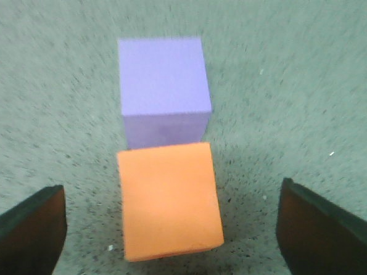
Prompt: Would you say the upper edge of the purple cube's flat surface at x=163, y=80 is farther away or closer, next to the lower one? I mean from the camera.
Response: Farther away.

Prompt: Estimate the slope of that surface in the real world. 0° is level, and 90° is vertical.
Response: 1°.

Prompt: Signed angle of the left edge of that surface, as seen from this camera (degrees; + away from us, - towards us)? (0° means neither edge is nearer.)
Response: -2

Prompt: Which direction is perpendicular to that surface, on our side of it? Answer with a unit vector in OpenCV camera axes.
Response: x=0.08, y=-0.37, z=-0.92

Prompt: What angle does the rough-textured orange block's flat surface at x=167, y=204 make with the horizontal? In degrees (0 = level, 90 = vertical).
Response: 0°.

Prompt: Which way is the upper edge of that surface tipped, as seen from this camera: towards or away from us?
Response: Away.

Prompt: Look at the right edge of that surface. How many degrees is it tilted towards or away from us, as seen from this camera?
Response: 2° away.

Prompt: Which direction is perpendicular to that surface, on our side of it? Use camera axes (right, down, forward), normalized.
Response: x=0.09, y=-0.40, z=-0.91

